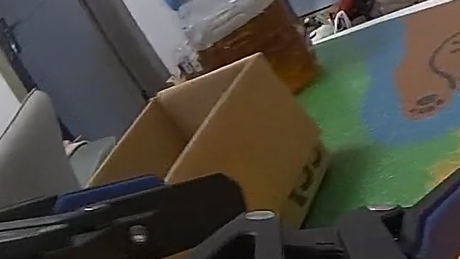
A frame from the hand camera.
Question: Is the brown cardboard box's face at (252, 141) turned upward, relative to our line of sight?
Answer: yes

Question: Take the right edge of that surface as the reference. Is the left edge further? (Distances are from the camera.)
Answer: no

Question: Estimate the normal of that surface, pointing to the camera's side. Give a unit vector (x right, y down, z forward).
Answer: [0.58, -0.23, -0.78]

